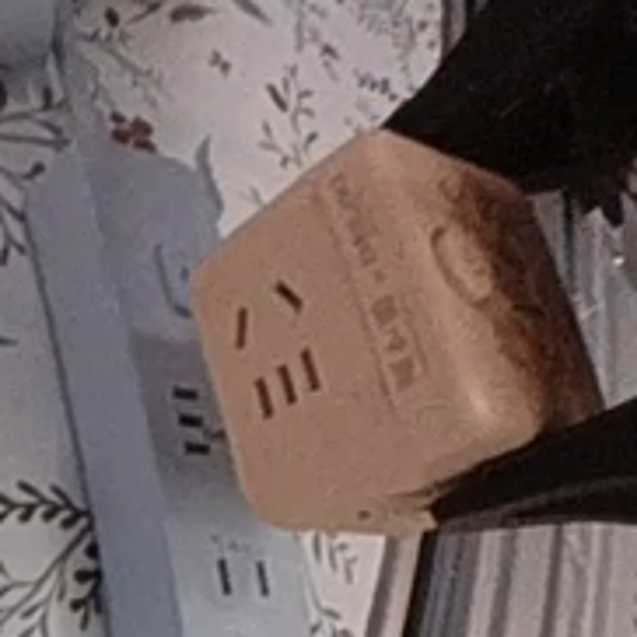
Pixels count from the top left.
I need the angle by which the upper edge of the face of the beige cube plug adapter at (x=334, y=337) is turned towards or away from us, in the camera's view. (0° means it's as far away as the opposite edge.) Away by 6 degrees
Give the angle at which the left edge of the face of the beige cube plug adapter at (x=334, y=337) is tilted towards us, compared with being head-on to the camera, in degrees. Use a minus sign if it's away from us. -41
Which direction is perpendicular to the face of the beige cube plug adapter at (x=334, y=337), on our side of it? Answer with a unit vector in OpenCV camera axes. [-0.66, -0.09, -0.75]
